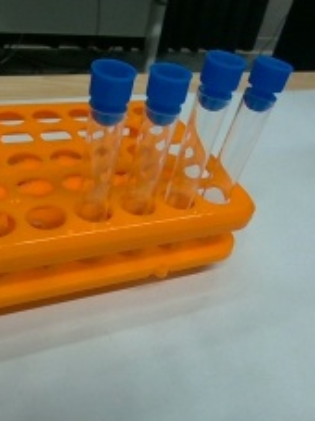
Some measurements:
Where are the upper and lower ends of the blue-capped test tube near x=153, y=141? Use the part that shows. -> x=174, y=64 and x=134, y=213
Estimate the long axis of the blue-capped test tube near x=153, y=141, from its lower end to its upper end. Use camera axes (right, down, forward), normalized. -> (0.23, -0.70, -0.68)
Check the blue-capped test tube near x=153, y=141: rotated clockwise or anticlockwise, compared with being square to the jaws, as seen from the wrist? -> Clockwise.
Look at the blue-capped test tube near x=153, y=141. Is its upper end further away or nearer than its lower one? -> Nearer.
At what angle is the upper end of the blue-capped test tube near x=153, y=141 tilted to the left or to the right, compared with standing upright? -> Right by 1 degree.
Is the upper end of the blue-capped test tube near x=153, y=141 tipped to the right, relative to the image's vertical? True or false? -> True.
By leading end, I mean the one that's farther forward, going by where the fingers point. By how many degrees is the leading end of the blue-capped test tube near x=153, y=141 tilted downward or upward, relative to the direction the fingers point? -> Down by 62 degrees.
